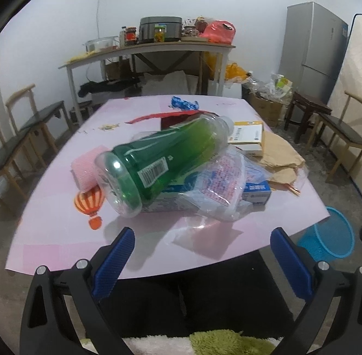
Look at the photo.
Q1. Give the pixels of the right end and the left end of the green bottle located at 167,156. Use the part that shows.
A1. 232,122 and 104,194

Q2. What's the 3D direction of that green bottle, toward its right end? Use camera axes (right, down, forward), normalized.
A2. (0.68, -0.48, 0.56)

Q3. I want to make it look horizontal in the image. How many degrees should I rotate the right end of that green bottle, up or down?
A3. turn it down by 29°

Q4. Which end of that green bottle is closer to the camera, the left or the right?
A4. the left end

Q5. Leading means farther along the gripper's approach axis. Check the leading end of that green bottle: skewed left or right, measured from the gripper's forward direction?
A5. right

